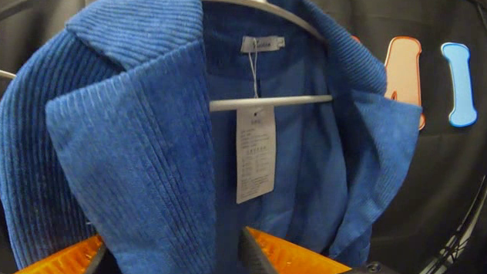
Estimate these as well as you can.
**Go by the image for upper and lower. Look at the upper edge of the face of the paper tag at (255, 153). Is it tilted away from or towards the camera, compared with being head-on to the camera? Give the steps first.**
Normal (right, down, forward): [0.68, 0.11, -0.73]
Result: towards the camera

